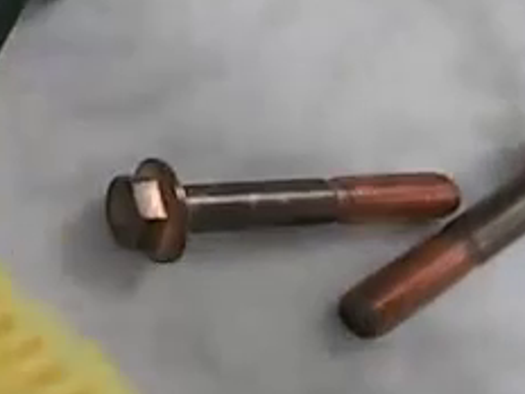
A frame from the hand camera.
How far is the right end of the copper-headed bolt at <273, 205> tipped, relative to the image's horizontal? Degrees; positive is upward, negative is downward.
4
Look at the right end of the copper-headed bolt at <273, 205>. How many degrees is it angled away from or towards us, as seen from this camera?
32° away from us
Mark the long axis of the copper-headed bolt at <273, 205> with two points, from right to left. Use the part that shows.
<458, 192> and <106, 215>
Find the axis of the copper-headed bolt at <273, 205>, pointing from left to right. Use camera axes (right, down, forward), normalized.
x=0.85, y=-0.10, z=0.51
